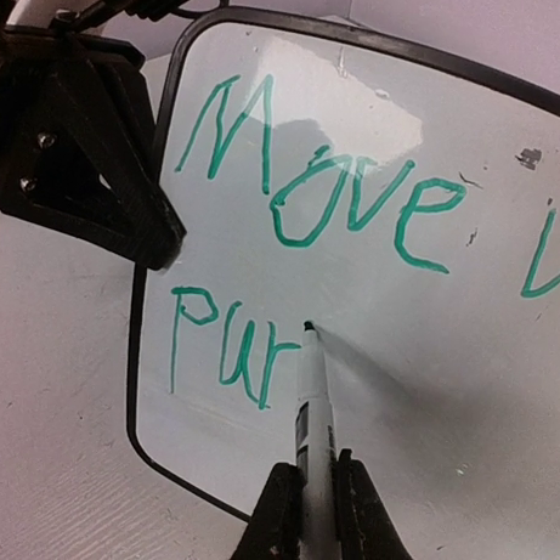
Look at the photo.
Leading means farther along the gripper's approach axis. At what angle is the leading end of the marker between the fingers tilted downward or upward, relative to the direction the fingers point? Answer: Up by 2°.
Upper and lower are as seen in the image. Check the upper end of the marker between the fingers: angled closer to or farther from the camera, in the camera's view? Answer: Farther.
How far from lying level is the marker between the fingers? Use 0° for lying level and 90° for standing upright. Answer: 24°.
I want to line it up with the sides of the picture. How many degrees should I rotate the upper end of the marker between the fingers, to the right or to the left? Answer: Turn it right by 2°.
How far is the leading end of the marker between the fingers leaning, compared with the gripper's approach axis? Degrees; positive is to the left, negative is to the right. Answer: 2
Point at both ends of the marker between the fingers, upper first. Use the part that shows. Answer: (310, 321) and (319, 559)
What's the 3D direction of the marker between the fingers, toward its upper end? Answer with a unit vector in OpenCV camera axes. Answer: x=0.04, y=-0.50, z=0.86
